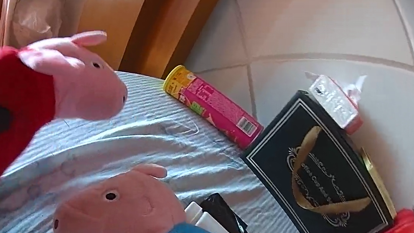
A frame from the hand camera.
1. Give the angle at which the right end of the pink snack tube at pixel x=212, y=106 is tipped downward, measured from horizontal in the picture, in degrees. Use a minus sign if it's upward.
36
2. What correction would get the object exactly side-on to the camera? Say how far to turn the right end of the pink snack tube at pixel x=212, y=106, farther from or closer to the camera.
turn it farther from the camera by 6°
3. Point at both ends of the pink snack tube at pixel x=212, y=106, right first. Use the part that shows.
x=255, y=139 and x=167, y=76
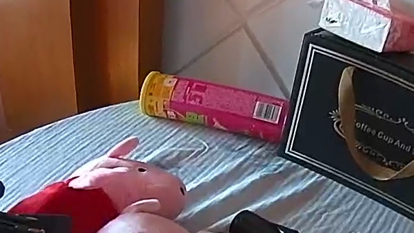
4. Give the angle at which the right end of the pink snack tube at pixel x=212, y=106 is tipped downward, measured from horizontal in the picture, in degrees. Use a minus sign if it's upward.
14
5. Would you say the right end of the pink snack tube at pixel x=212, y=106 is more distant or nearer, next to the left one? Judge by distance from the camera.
nearer
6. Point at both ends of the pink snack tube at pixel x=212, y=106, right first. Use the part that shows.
x=283, y=126 and x=140, y=90
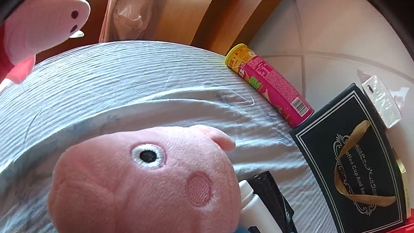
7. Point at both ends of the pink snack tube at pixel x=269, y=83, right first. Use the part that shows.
x=305, y=120 and x=229, y=51
